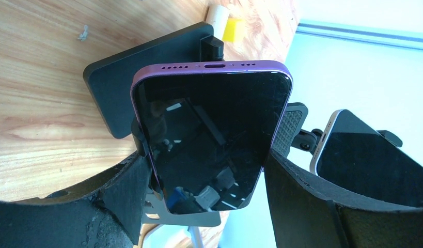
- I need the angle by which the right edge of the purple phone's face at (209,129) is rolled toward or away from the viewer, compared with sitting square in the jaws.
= away by 3 degrees
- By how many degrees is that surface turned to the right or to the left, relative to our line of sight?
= right by 4 degrees
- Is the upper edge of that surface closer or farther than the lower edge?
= closer
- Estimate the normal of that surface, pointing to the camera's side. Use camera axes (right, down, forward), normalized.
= [0.06, 0.66, -0.75]
